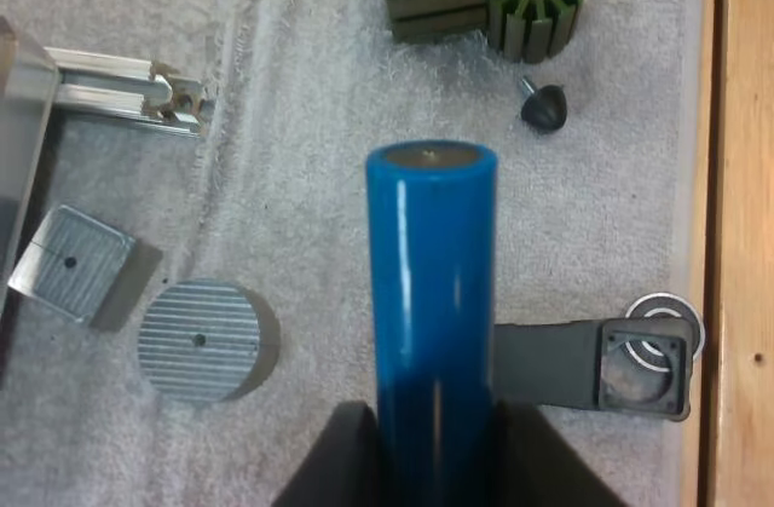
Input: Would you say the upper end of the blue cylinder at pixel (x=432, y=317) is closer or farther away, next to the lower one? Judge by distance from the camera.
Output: closer
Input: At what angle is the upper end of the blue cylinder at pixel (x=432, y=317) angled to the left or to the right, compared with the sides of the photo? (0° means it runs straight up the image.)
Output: 1° to the left
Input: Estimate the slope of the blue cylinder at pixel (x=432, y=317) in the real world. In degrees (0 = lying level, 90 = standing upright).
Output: 31°
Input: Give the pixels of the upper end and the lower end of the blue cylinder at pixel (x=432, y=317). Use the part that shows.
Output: (x=429, y=141) and (x=435, y=506)
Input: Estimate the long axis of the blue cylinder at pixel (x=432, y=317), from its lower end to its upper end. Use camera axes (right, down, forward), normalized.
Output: (-0.04, -0.92, -0.39)
